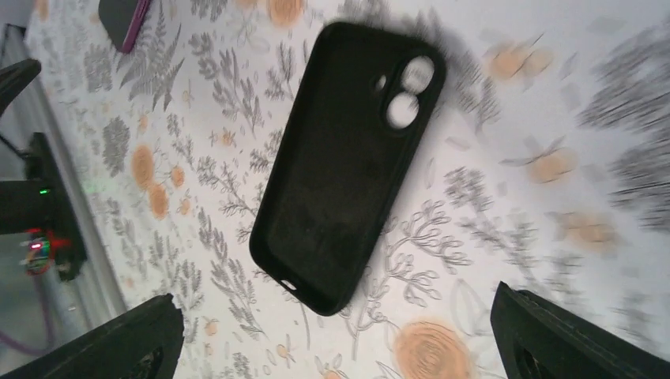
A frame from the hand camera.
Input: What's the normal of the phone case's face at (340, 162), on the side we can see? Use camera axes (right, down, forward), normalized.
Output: x=-0.56, y=0.03, z=-0.83
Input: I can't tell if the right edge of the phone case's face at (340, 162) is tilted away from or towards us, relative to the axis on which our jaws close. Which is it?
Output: towards us
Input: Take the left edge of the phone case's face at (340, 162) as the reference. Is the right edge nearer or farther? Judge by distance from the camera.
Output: nearer
